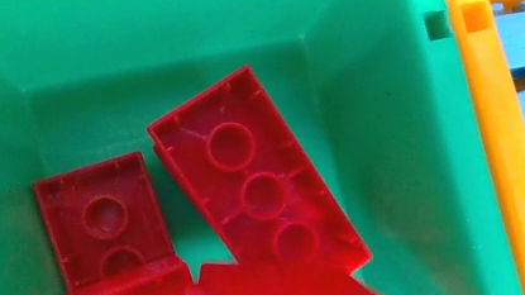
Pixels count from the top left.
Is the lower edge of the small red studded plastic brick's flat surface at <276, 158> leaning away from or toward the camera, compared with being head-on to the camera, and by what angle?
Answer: 8 deg toward
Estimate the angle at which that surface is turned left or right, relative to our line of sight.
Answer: 14 deg right
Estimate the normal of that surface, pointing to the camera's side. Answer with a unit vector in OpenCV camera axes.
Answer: (0.21, -0.15, -0.97)
